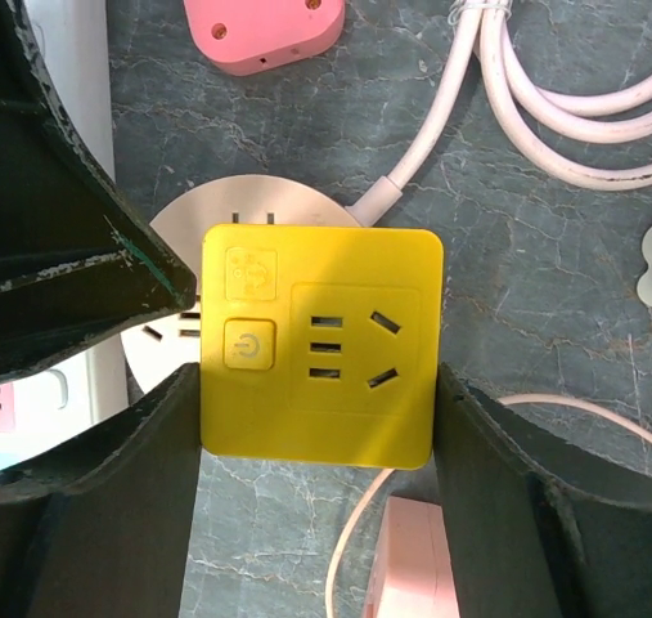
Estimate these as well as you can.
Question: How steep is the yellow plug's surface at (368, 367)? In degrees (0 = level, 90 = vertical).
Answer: 4°.

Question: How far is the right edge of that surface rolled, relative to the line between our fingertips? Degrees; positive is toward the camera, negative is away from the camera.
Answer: 3

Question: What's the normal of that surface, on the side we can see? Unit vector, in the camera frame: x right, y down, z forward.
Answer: [-0.06, 0.07, -1.00]

